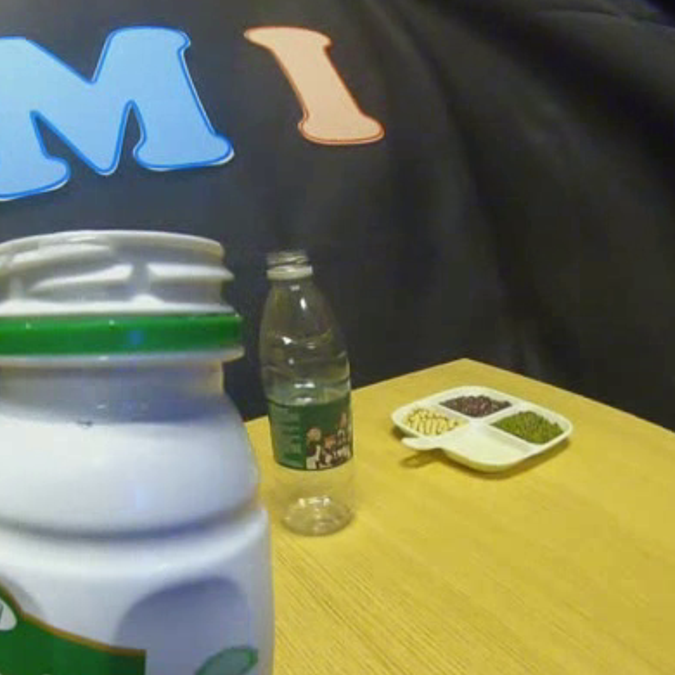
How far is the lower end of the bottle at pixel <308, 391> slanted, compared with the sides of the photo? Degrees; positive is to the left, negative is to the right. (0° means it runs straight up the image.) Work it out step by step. Ends: lower <317, 534>; upper <288, 250>
Result: -6
